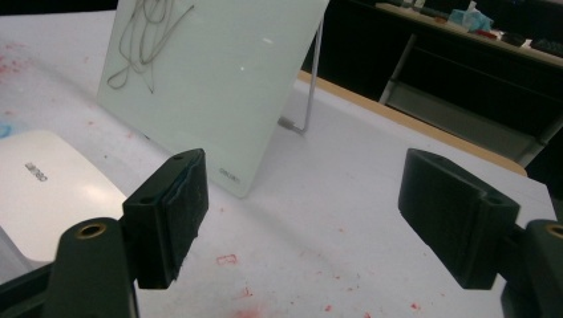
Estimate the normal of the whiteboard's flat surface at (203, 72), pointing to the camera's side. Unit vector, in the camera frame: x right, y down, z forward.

(-0.42, 0.10, -0.90)

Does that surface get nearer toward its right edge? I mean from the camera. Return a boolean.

true

